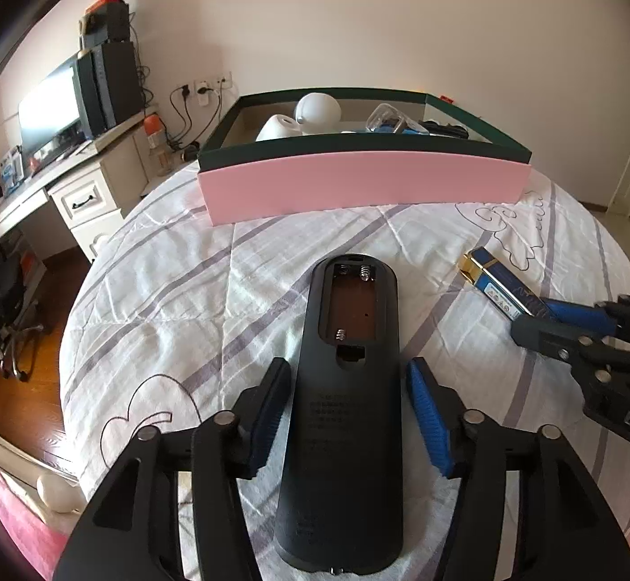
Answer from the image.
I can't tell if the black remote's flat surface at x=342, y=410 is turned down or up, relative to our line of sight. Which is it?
Up
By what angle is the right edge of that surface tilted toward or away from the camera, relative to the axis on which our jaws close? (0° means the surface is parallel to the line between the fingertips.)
Away by 1°
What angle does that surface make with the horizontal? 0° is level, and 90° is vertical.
5°
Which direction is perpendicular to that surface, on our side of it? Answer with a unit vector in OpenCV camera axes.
x=-0.06, y=-0.71, z=-0.71
